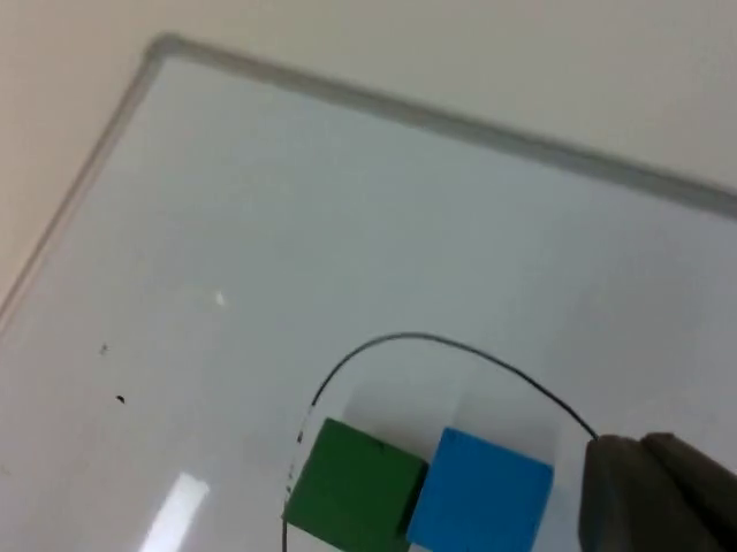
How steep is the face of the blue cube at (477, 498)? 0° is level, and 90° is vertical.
1°.
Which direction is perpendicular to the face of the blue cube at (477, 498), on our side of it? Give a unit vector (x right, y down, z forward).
[-0.19, -0.40, -0.90]
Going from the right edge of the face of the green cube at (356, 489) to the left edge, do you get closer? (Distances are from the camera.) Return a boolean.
False
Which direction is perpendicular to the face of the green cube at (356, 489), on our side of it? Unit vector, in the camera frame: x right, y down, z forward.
[-0.24, -0.40, -0.89]
